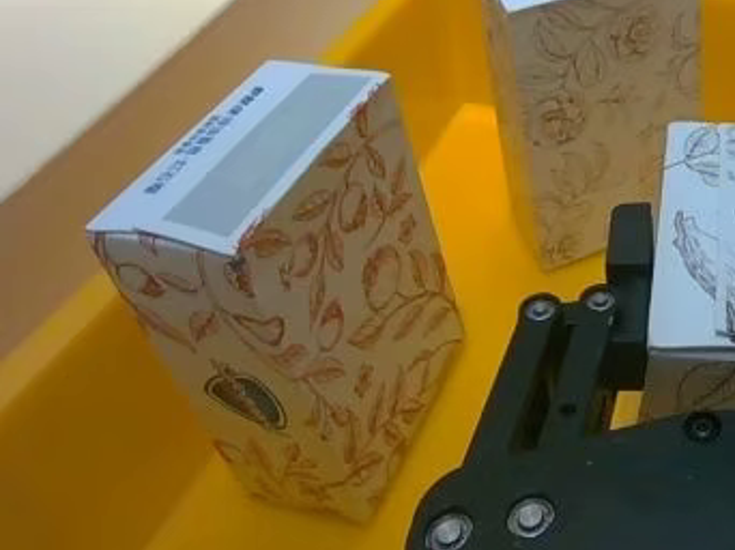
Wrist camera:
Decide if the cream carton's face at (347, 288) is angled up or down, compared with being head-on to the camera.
Down
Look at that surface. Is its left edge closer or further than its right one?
Closer
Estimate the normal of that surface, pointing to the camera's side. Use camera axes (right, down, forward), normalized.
(0.84, 0.17, -0.51)
